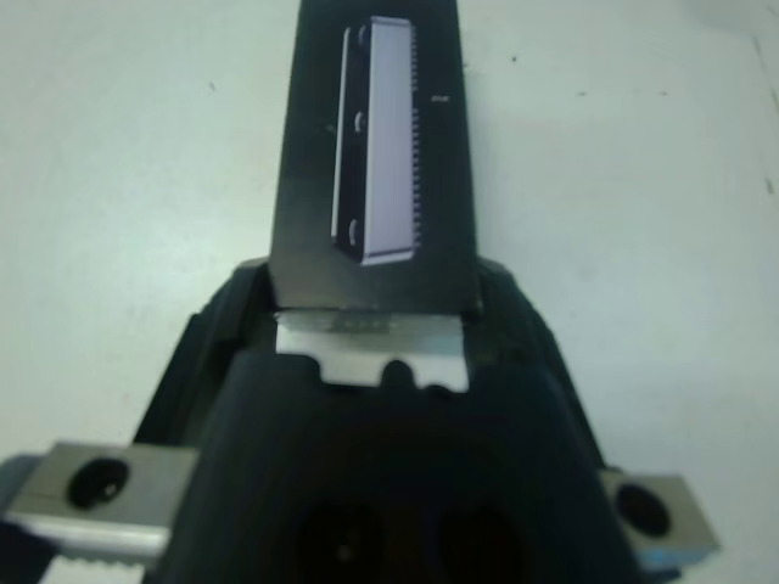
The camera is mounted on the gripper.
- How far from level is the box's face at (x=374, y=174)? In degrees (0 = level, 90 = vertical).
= 7°
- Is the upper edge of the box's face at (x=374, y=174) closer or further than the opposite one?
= further
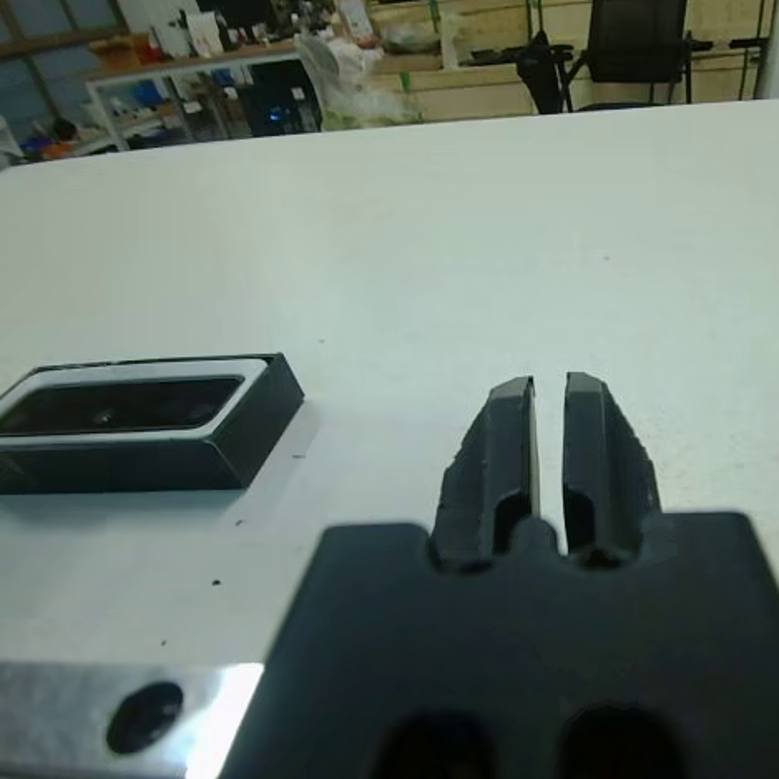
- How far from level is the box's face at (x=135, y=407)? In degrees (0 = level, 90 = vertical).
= 1°
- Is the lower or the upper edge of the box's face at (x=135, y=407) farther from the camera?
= the upper edge
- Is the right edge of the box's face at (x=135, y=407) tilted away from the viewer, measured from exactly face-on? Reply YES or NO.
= NO
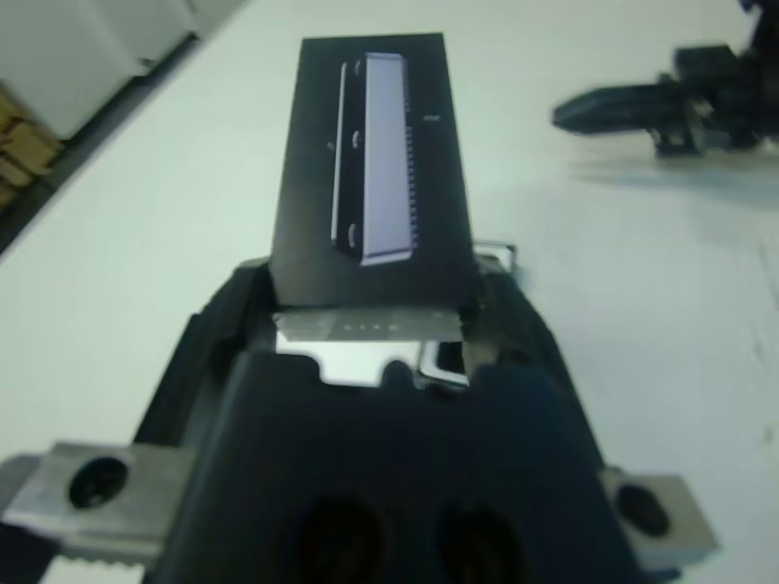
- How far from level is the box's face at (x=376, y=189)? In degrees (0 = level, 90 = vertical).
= 14°
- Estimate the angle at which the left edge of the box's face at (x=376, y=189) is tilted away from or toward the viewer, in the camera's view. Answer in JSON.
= {"direction": "away", "degrees": 2}
